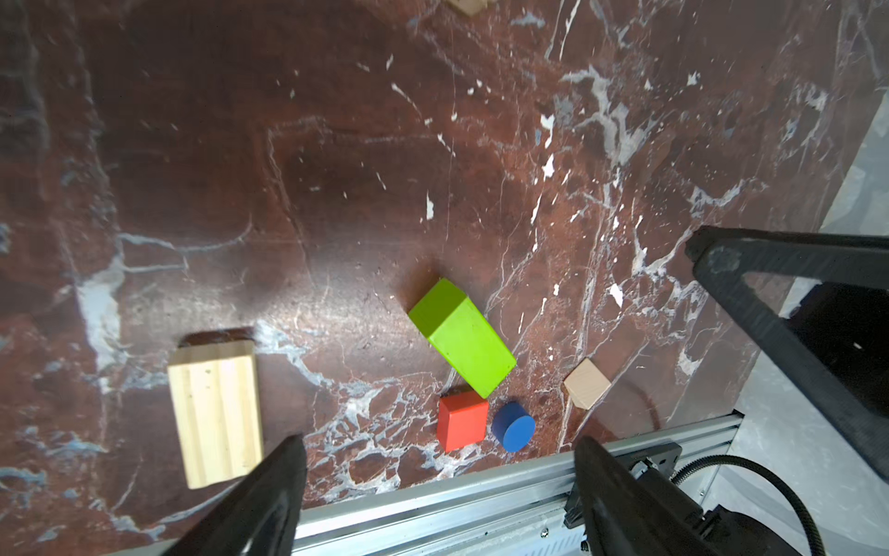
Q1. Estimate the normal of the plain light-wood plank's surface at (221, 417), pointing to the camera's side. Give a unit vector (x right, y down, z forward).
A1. [0.48, 0.31, -0.82]

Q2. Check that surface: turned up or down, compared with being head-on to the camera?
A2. down

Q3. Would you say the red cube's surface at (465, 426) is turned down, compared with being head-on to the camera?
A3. yes

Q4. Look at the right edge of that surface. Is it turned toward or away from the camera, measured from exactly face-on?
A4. away

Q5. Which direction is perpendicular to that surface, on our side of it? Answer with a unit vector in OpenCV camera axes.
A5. [0.45, 0.29, -0.85]

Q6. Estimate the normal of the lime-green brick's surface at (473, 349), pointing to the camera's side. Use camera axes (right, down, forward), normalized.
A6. [0.44, 0.31, -0.84]

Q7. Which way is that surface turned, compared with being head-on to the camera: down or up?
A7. down

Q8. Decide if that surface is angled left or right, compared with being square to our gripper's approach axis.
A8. right

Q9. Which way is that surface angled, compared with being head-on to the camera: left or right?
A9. right

